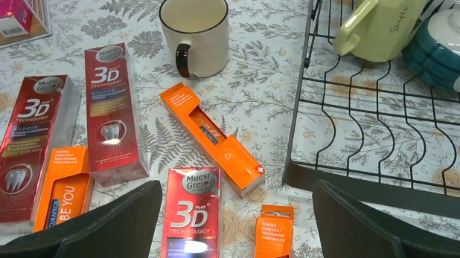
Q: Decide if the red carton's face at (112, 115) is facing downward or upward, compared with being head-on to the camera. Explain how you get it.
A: Normal (right, down, forward): x=-0.03, y=-0.54, z=-0.84
Result: upward
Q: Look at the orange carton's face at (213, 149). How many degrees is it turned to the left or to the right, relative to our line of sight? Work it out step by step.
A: Normal (right, down, forward): x=-0.09, y=-0.52, z=-0.85
Result: 9° to the left
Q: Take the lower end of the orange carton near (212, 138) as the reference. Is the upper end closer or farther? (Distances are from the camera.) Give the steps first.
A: Ends: upper (167, 87); lower (255, 187)
Axis, lower to upper (right, down, forward): x=-0.60, y=-0.64, z=0.48
Result: farther
